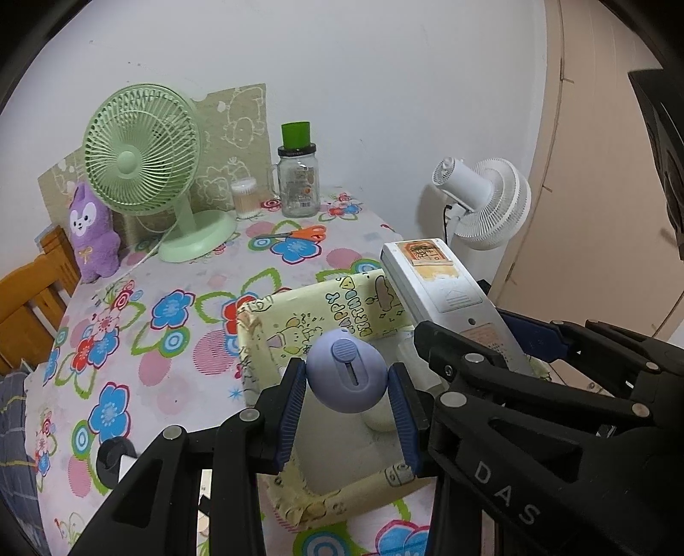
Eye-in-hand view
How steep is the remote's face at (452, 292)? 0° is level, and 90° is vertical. 7°.
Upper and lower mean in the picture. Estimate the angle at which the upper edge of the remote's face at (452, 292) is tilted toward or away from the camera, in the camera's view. Away by 45°.
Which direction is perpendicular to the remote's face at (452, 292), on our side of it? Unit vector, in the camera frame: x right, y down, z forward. x=0.05, y=-0.70, z=-0.72
